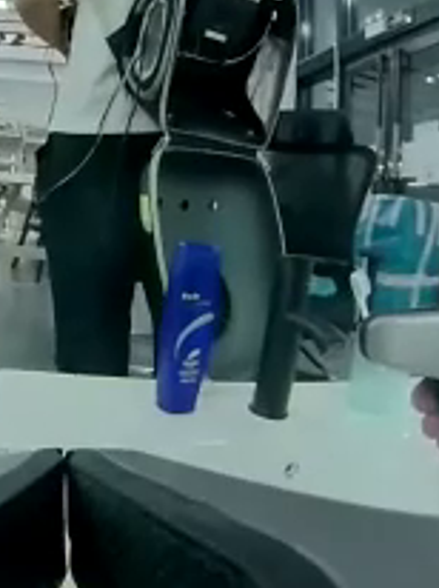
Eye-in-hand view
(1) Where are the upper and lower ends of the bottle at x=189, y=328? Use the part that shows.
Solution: x=199, y=243 and x=176, y=414
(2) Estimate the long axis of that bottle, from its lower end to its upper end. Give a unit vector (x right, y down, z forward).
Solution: x=0.13, y=-0.97, z=-0.20
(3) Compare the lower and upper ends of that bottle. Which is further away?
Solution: The lower end
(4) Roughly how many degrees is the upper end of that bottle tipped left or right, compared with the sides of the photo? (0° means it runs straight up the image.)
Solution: 8 degrees right
